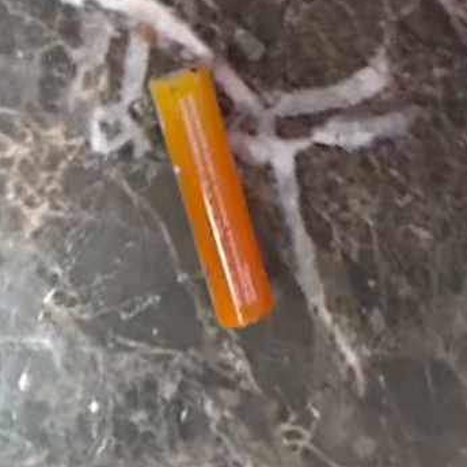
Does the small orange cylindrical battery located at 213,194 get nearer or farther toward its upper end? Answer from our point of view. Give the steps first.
Ends: upper 179,71; lower 249,324
Axis, lower to upper (right, down, forward): (-0.27, -0.89, -0.36)
Result: nearer
